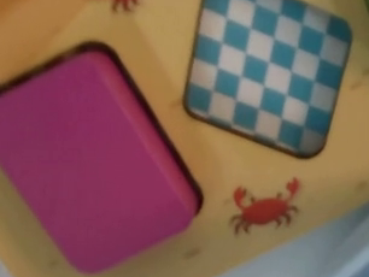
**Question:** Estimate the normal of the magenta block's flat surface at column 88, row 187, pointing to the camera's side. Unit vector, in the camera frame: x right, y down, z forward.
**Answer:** (-0.19, 0.19, -0.96)

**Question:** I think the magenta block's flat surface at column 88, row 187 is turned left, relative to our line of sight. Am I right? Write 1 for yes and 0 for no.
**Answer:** 1

